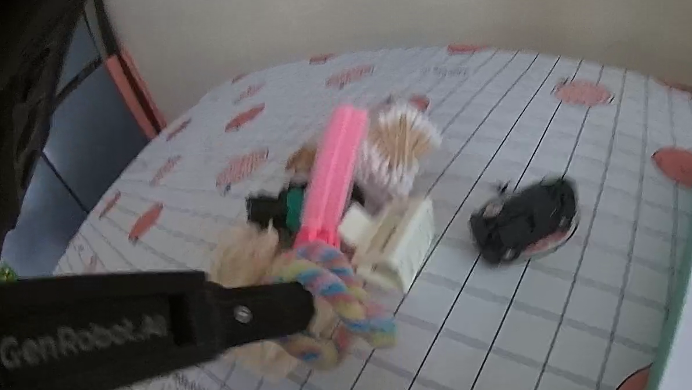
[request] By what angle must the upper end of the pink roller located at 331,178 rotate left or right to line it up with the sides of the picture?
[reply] Turn it 15° left
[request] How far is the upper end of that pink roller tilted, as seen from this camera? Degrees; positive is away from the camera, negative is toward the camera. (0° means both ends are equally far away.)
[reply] 15
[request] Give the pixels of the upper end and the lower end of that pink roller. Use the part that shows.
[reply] 353,106 and 314,251
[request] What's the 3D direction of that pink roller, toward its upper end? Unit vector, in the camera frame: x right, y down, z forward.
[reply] x=0.21, y=-0.95, z=0.21
